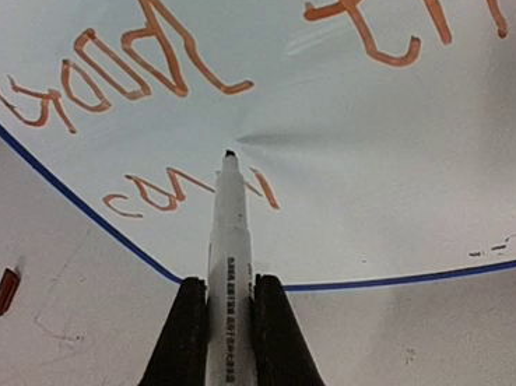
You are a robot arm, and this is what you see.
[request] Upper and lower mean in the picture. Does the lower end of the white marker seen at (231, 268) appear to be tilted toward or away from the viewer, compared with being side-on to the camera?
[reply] Toward the viewer
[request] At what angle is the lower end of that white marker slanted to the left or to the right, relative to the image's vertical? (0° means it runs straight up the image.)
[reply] To the left by 1 deg
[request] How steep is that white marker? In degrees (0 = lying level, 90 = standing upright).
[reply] 30 deg
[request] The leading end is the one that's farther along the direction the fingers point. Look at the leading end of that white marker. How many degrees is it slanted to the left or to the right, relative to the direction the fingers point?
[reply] To the right by 1 deg
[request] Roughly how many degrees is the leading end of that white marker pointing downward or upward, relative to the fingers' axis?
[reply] Downward by 9 deg
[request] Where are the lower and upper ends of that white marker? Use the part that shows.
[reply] (229, 385) and (232, 151)
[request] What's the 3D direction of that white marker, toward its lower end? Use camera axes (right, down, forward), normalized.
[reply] x=0.04, y=0.56, z=-0.82
